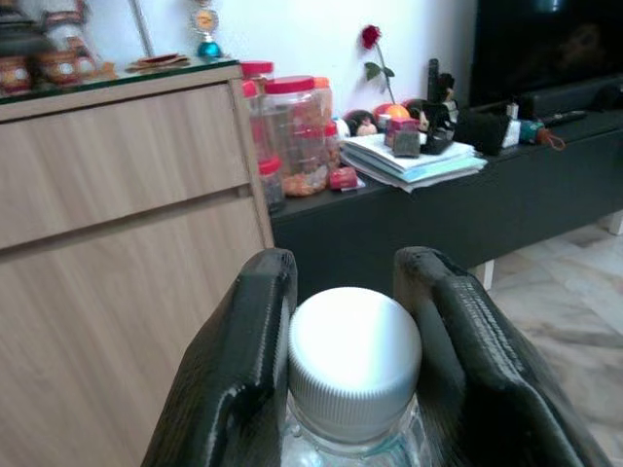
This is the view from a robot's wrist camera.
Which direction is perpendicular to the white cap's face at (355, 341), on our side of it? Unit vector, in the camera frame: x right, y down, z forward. [0.01, -0.83, -0.55]
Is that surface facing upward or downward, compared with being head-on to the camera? up
